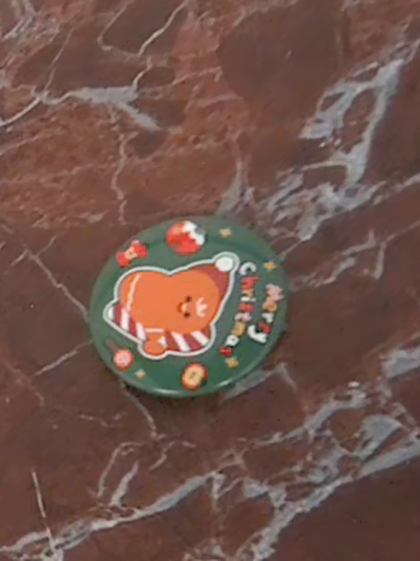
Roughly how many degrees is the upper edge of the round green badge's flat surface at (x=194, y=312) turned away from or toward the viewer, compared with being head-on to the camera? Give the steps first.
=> Normal (right, down, forward): [-0.10, -0.44, -0.89]
Result: away by 25°
